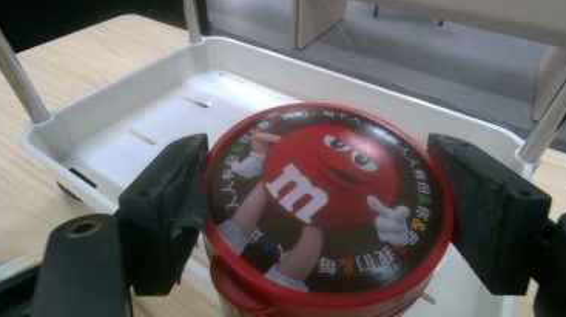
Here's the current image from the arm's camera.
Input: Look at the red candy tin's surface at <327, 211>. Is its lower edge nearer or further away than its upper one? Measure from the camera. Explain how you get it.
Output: Normal (right, down, forward): (0.04, -0.63, -0.78)
Result: nearer
